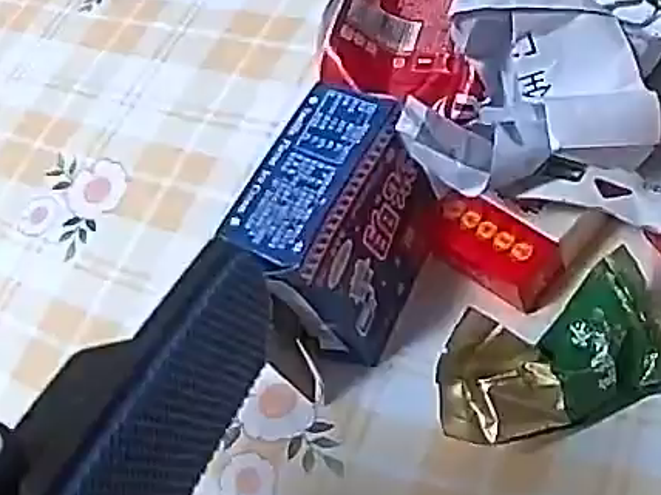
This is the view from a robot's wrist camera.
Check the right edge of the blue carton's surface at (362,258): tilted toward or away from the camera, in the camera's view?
away

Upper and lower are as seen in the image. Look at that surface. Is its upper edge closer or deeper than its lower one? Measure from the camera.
closer

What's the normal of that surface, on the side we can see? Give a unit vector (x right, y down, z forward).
(0.78, 0.25, -0.57)

